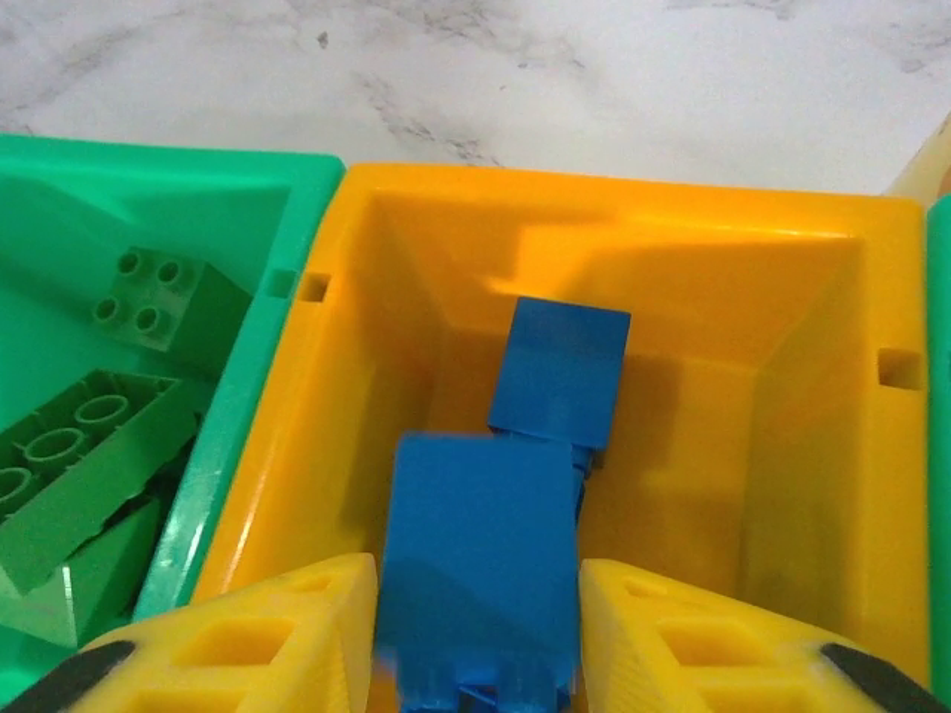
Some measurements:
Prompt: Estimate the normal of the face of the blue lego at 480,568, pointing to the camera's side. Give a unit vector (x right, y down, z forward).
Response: [-0.06, -0.63, -0.77]

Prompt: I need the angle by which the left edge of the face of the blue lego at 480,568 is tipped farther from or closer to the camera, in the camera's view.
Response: farther by 3°

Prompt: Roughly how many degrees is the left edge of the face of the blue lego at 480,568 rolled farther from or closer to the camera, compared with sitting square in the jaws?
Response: farther by 3°

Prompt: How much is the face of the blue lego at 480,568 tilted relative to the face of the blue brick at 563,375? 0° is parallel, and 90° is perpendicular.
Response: 20°

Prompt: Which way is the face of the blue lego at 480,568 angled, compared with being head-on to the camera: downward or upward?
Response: up

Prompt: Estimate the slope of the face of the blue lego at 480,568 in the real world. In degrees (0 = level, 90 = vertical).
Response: 20°

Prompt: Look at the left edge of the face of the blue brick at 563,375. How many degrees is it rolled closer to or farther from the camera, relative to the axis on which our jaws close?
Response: farther by 8°

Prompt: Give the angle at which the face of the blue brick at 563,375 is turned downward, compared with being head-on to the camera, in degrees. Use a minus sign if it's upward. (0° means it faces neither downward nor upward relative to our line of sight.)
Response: -18

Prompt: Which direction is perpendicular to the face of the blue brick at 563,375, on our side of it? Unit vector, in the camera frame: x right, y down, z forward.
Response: [-0.16, -0.35, -0.93]

